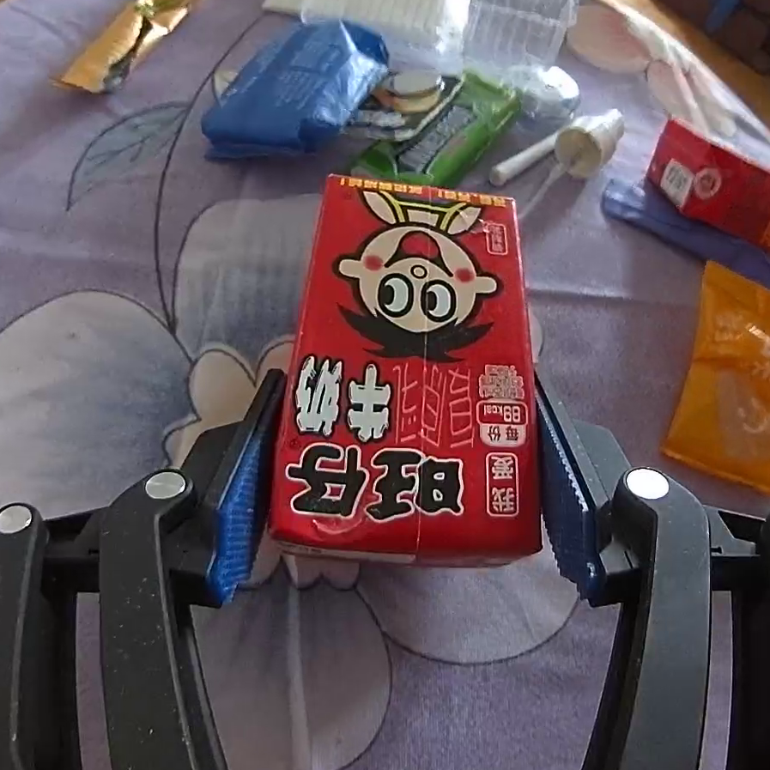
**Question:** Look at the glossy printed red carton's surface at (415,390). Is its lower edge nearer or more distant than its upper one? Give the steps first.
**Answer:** Normal (right, down, forward): (0.08, -0.32, -0.95)
Result: Nearer

